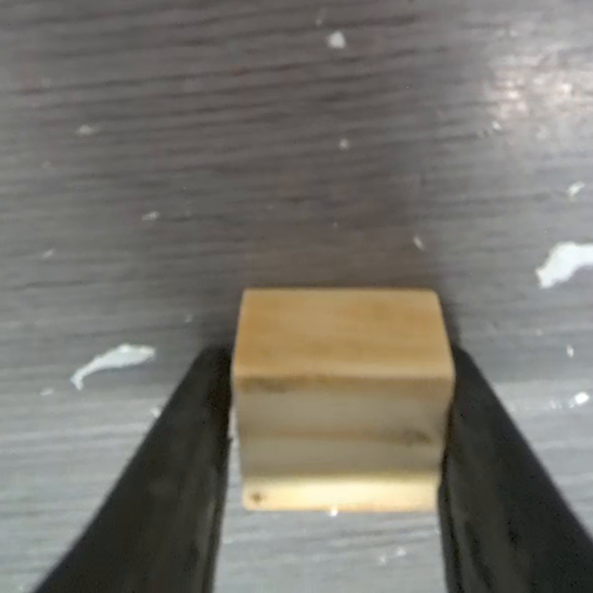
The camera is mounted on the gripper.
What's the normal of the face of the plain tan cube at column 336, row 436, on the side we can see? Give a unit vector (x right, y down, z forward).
(-0.04, 0.66, -0.75)
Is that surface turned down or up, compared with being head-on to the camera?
Down.
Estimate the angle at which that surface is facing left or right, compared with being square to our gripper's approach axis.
Left by 1°.
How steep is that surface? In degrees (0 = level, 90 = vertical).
5°.
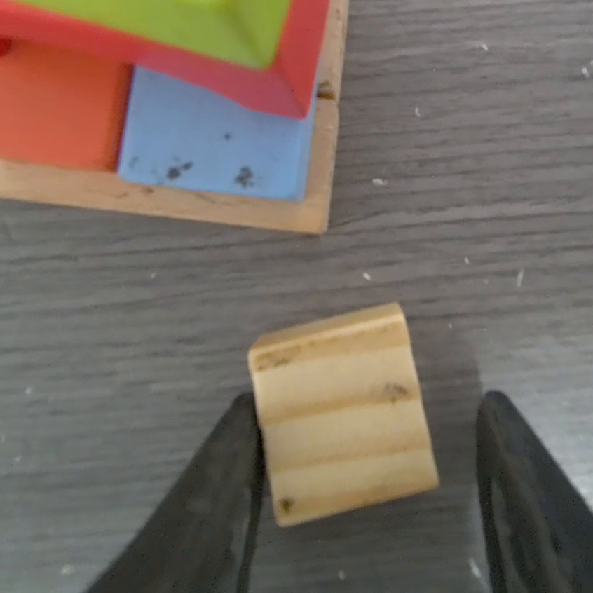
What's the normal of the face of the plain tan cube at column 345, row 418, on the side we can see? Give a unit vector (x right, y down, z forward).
(-0.12, 0.14, -0.98)
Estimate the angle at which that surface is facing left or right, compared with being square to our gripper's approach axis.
0°.
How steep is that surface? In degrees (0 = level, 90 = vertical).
1°.
